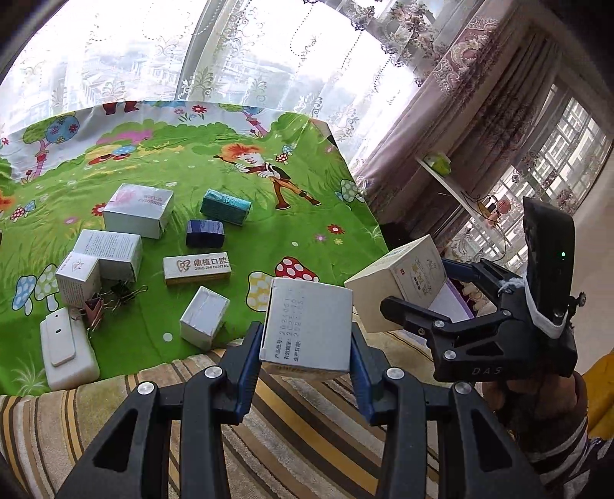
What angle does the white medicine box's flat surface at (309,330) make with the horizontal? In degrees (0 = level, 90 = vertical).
17 deg.
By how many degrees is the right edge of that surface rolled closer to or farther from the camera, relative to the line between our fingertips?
9 deg farther.
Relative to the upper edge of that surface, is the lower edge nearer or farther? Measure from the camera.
Nearer.
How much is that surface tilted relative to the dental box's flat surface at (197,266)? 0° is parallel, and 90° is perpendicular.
16 deg.
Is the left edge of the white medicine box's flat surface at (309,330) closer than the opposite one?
Yes.
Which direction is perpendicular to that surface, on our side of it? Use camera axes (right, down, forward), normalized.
(0.19, -0.55, -0.81)
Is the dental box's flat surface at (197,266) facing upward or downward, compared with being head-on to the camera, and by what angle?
36 deg up.
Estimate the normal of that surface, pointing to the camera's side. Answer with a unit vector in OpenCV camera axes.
(0.41, -0.63, -0.66)
